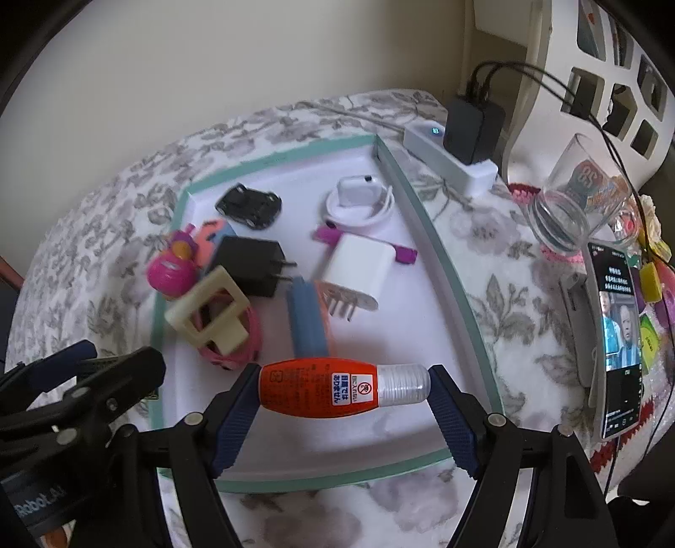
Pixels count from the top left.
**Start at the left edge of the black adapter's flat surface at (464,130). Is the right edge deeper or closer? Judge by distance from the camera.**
Closer

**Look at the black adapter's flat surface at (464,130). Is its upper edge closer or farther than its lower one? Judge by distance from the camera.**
Closer

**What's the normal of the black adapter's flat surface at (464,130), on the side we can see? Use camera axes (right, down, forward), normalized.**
(-0.86, 0.49, -0.16)

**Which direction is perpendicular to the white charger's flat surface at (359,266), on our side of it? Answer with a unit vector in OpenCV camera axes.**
(-0.09, -0.48, -0.87)

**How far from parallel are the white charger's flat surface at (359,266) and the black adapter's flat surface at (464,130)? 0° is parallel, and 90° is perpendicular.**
89 deg

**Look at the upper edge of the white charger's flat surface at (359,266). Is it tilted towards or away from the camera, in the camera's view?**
Away from the camera

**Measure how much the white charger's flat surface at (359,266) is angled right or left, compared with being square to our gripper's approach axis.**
Left by 6 deg

